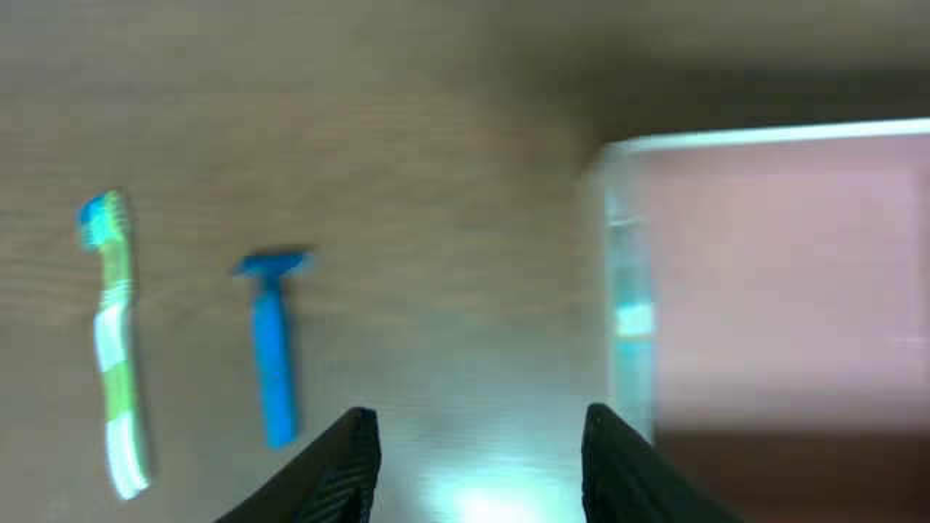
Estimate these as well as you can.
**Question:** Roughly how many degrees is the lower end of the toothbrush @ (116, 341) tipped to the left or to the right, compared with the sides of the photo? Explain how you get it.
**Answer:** Ends: lower (127, 499); upper (107, 190)
Result: Right by 4 deg.

